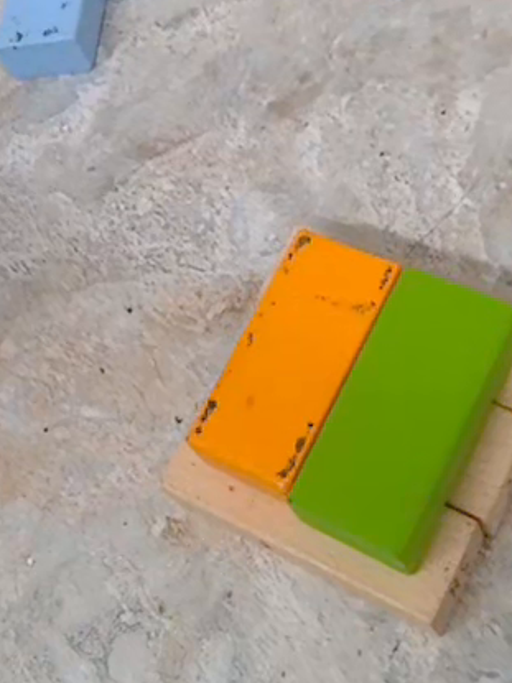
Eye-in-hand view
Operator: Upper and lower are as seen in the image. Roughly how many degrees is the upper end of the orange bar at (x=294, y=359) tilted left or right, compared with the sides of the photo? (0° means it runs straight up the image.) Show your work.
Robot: Ends: upper (x=357, y=239); lower (x=230, y=478)
Result: 28° right
